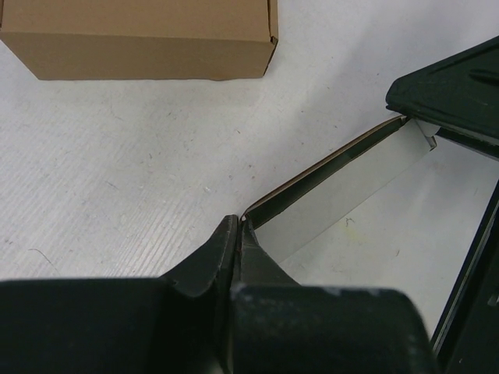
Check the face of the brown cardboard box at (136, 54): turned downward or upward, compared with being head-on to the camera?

Down.

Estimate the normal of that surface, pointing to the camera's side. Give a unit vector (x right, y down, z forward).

x=0.06, y=0.97, z=-0.23

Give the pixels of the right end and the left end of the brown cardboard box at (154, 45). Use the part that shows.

(277, 43) and (3, 47)

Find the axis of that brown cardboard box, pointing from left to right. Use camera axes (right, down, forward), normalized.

x=0.99, y=-0.06, z=0.10

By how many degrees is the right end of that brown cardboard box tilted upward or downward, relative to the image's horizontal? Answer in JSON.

{"direction": "up", "degrees": 1}

